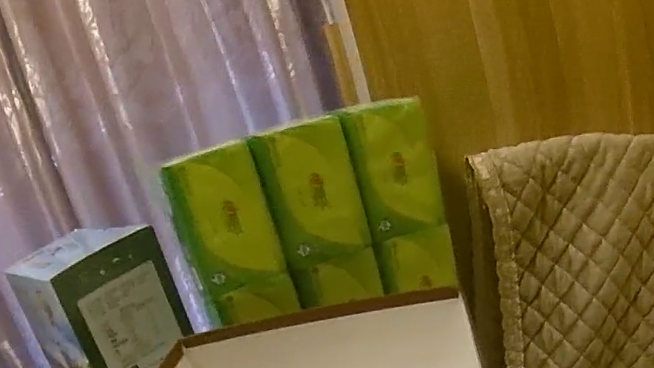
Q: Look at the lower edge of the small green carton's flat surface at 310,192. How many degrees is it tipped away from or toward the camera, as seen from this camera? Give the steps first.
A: Normal (right, down, forward): [0.24, 0.09, -0.97]
Result: Away from the camera by 6 degrees
